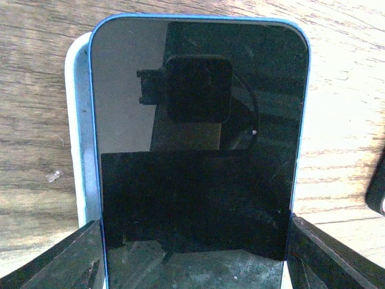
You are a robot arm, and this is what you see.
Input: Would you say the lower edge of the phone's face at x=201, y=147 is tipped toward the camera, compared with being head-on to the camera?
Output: no
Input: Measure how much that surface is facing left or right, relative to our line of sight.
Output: 7° right
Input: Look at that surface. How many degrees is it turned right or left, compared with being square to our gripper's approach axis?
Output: 5° right
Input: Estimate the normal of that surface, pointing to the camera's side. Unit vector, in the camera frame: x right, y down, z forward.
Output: [0.08, 0.20, -0.98]
